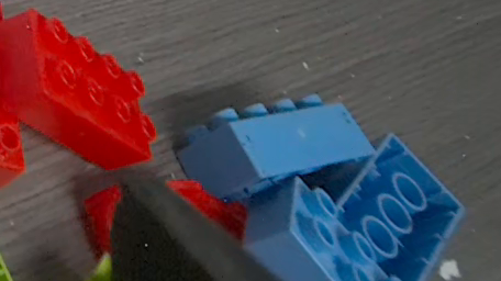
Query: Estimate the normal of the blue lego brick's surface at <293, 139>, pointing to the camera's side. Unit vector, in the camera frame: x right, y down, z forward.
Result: x=0.68, y=-0.49, z=-0.54
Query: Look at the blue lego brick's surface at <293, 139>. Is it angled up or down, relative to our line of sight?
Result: up
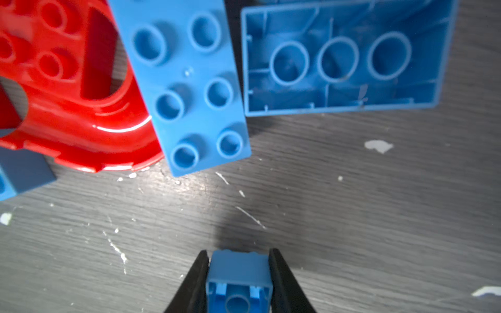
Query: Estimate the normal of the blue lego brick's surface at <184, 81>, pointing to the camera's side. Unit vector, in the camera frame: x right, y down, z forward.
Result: x=0.19, y=0.32, z=-0.93
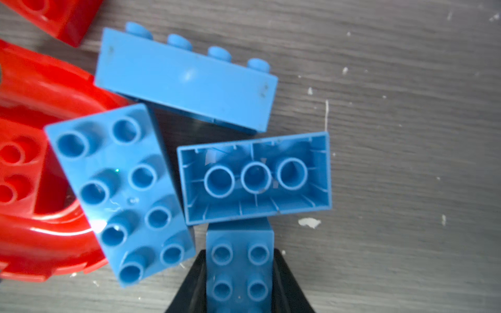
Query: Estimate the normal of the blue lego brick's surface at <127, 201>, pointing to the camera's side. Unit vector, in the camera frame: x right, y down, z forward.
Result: x=0.33, y=0.12, z=-0.94
